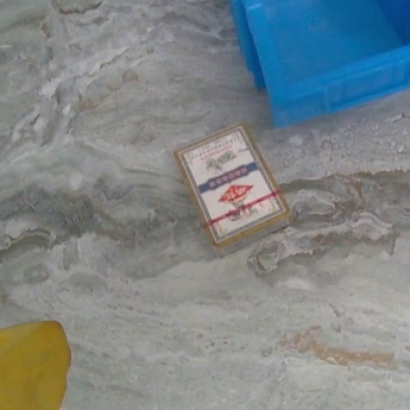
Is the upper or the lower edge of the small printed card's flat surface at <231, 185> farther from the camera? the upper edge
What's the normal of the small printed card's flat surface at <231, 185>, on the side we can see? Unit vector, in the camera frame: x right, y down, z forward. (-0.22, -0.43, -0.88)
